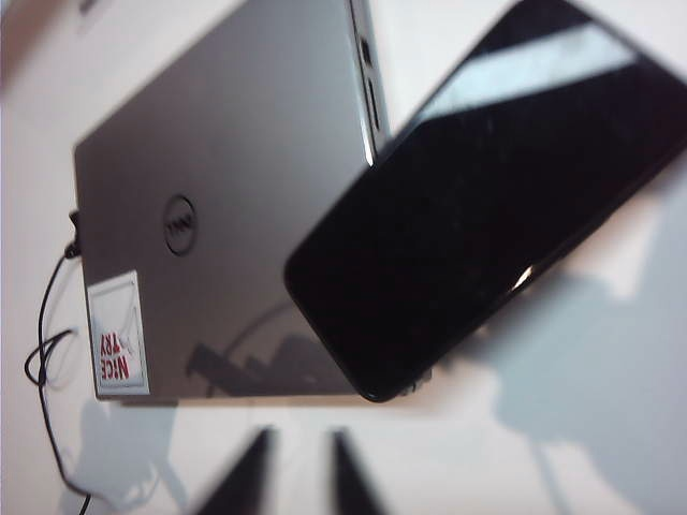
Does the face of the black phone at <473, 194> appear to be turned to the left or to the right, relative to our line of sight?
Left
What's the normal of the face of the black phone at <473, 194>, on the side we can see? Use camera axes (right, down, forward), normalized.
[-0.54, -0.05, -0.84]
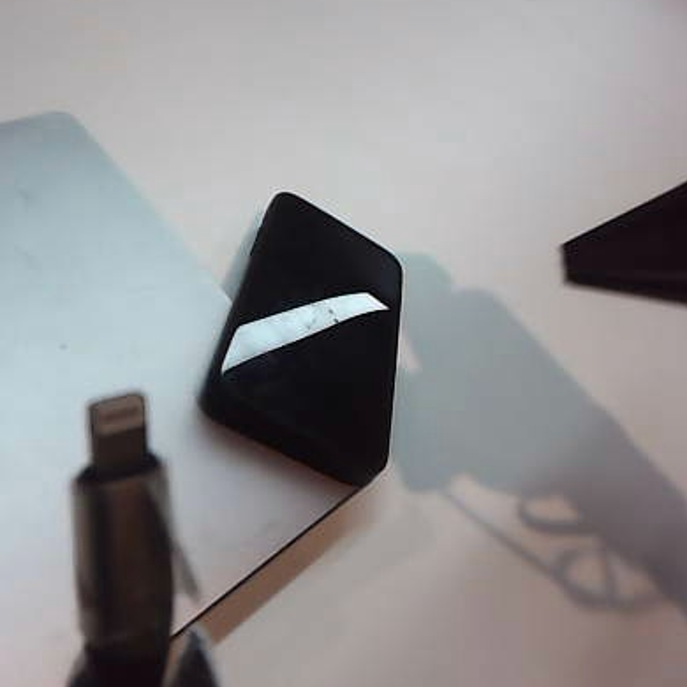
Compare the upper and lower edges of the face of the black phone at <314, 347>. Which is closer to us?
Lower
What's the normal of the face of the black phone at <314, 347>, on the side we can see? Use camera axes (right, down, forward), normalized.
[0.53, -0.63, -0.57]
